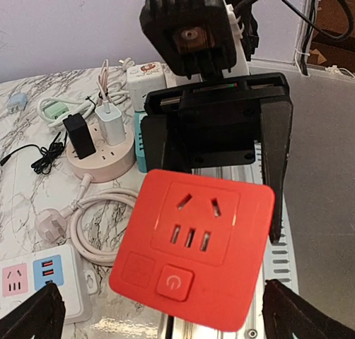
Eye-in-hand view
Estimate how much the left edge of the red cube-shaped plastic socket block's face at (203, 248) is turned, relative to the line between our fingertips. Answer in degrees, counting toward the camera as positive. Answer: -20
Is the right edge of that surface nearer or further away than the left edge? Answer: nearer
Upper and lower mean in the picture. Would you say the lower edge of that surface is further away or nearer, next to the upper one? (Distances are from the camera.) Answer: nearer
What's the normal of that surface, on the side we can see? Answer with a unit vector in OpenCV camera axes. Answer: (-0.30, -0.47, -0.83)
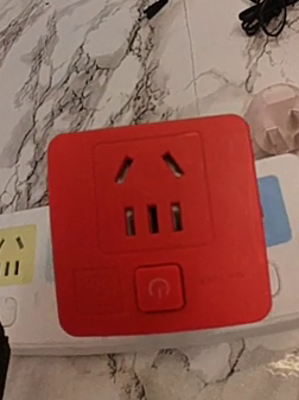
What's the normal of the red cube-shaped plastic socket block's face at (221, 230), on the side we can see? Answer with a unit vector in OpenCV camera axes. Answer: (-0.12, -0.11, -0.99)
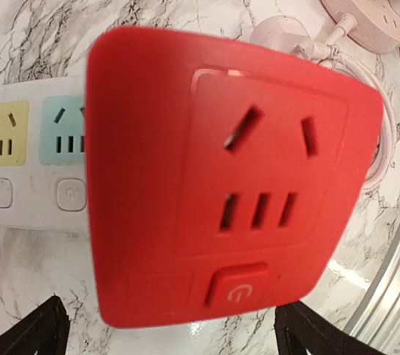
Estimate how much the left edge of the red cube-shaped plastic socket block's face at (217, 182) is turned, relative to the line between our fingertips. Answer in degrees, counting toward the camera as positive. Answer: 11
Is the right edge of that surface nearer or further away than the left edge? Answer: further away
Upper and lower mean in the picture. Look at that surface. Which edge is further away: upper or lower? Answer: lower
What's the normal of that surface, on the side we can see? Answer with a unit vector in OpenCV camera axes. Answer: (0.29, 0.39, -0.87)
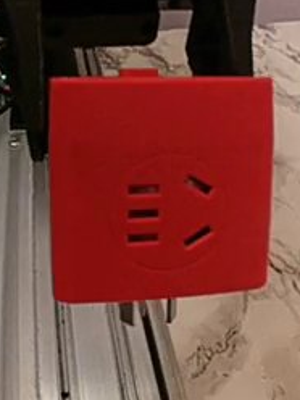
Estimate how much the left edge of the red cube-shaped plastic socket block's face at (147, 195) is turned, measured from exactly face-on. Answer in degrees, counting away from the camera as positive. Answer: -11
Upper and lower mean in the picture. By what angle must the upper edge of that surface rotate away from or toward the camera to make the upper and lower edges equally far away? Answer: turn it 13° away from the camera
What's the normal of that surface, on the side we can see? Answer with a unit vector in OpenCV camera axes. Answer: (0.19, 0.23, -0.95)
